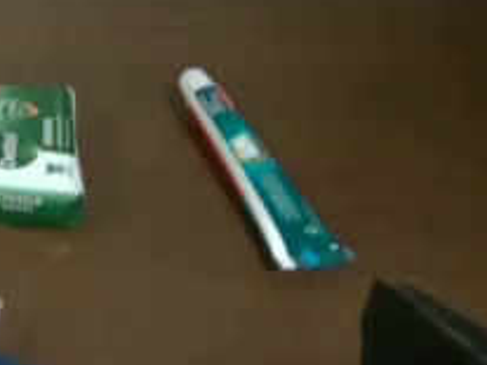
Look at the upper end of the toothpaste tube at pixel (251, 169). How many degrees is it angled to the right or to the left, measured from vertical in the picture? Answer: to the left by 33°
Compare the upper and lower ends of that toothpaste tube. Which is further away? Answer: the upper end
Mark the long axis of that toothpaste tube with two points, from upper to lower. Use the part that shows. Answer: (187, 70) and (321, 277)
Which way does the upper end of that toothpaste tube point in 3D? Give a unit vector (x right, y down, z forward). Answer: (-0.39, -0.68, 0.61)
